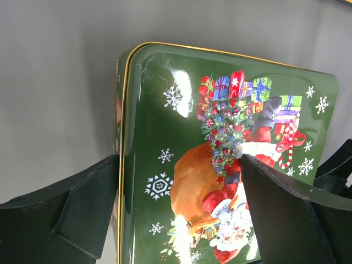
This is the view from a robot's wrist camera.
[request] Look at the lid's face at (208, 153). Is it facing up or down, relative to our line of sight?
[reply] Down.
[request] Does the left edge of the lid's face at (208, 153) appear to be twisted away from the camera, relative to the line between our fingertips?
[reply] No.
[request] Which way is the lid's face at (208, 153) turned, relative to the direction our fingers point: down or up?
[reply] Up.
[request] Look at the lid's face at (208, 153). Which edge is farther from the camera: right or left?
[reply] Right.
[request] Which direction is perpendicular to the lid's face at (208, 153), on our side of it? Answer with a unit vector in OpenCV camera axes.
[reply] x=0.35, y=0.29, z=-0.89
